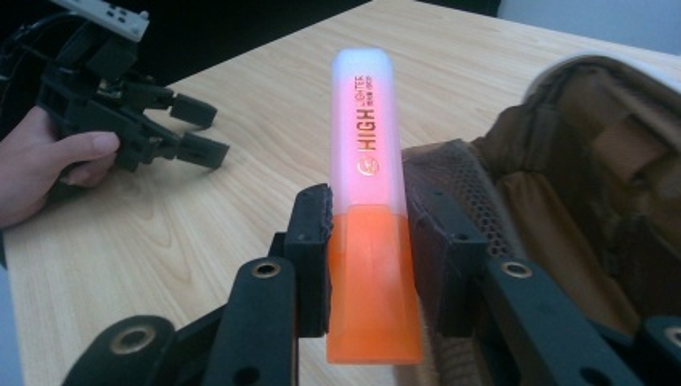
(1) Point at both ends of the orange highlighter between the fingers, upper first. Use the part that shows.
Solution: <361, 48> and <379, 362>
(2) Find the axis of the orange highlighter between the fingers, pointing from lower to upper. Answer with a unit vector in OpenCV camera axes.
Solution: (-0.02, -0.92, 0.39)
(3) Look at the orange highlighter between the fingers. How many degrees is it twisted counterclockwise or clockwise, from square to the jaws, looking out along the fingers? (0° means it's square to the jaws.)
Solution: 2 degrees counterclockwise
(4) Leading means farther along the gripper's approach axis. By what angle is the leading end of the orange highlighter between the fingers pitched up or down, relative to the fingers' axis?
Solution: 49 degrees up
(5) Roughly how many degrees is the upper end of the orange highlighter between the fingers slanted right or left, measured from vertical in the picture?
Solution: 3 degrees left
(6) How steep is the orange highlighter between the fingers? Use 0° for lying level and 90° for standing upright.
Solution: 22 degrees
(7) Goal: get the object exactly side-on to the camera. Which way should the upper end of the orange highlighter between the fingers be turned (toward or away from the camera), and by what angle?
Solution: Turn it 26 degrees toward the camera
